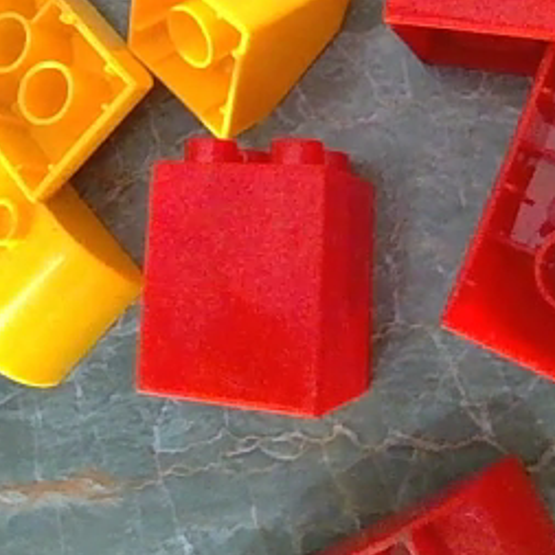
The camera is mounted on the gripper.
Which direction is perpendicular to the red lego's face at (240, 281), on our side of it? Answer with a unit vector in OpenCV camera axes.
(-0.33, 0.04, -0.94)
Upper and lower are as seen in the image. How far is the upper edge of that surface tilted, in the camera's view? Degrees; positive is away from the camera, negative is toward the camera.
-3
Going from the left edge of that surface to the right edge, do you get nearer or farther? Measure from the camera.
Nearer.
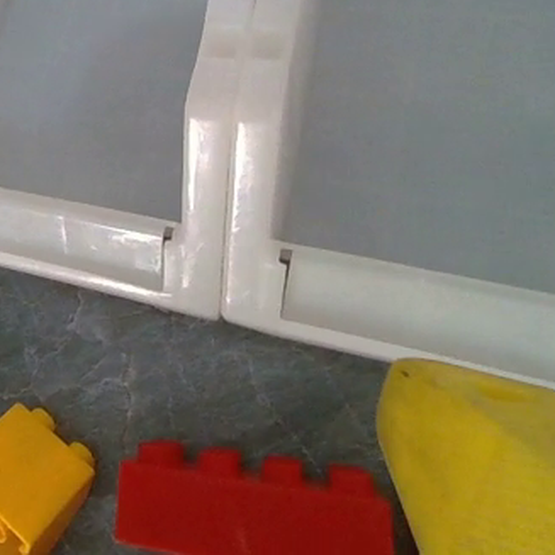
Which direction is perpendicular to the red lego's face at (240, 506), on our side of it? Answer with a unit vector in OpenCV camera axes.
(-0.03, -0.23, -0.97)
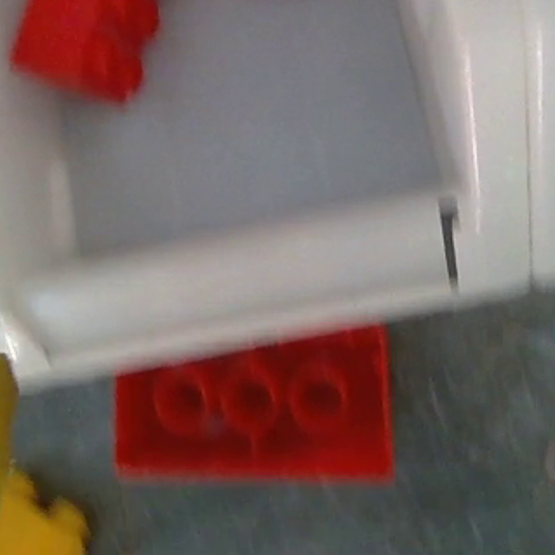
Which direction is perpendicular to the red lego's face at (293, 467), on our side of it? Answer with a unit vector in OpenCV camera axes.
(-0.21, 0.05, -0.98)
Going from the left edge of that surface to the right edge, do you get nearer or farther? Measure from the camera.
Nearer.
